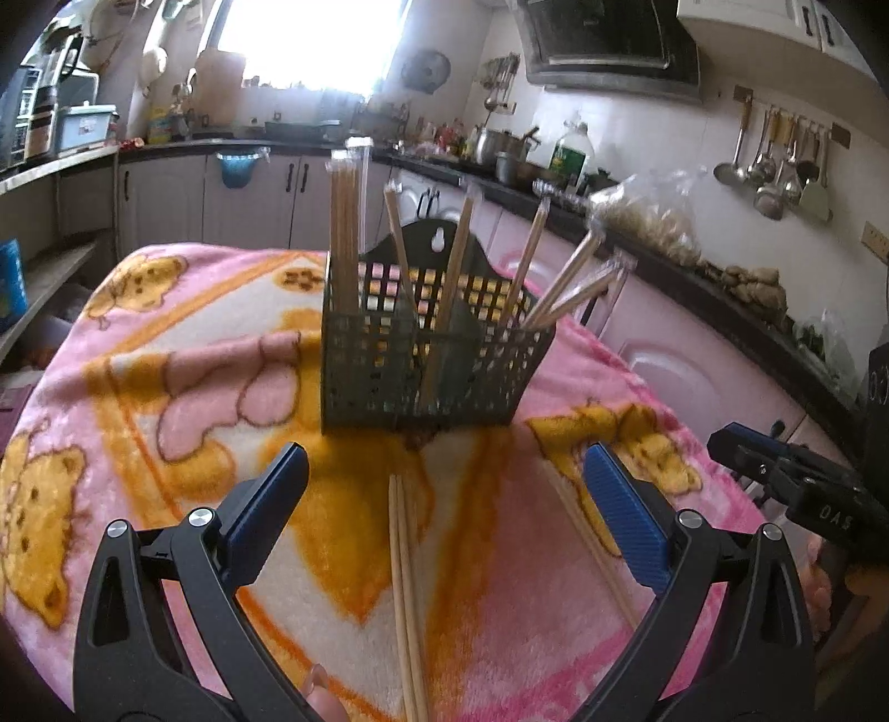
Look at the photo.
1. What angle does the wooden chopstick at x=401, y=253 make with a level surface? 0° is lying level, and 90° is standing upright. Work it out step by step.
Ends: upper x=388, y=187; lower x=415, y=319
Axis, lower to upper (right, down, forward): (-0.18, -0.91, -0.37)
Up: (0.25, -0.80, -0.55)
Result: 62 degrees
